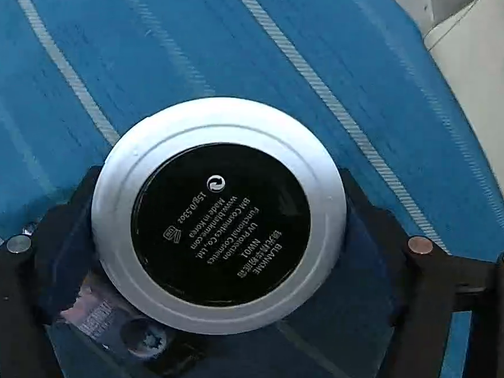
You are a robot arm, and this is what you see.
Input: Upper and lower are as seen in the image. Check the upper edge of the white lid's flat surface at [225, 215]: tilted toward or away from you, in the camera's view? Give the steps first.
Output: Normal (right, down, forward): (0.10, 0.13, -0.99)
Result: toward me
